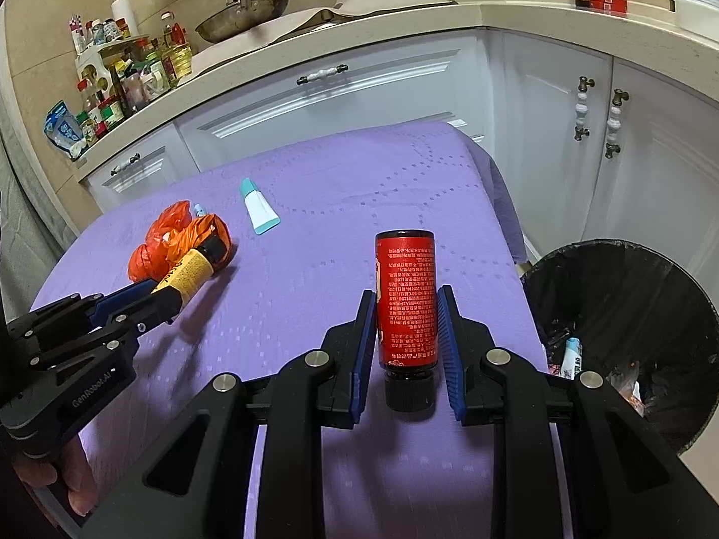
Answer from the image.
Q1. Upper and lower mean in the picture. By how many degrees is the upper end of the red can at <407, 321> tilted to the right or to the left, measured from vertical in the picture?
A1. left by 3 degrees

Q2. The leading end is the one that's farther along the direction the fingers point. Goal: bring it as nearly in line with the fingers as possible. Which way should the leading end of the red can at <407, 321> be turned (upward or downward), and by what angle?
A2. turn it down by 68 degrees

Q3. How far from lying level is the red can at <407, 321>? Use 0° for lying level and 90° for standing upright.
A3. 42 degrees

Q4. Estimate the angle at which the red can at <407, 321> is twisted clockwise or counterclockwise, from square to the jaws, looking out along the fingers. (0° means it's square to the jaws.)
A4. CCW by 3 degrees

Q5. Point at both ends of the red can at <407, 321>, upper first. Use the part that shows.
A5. <403, 230> and <411, 411>

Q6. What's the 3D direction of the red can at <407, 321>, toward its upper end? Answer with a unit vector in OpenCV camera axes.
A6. x=-0.04, y=-1.00, z=-0.01

